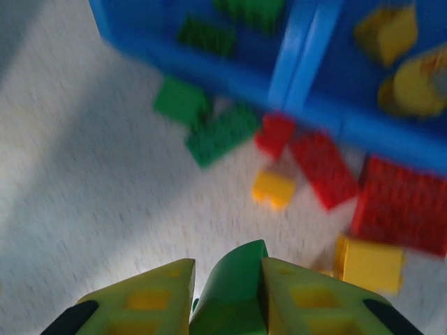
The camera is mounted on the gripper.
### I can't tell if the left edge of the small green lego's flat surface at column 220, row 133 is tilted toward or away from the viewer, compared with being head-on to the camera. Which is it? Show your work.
Normal (right, down, forward): [-0.21, -0.06, -0.98]
Result: away from the viewer

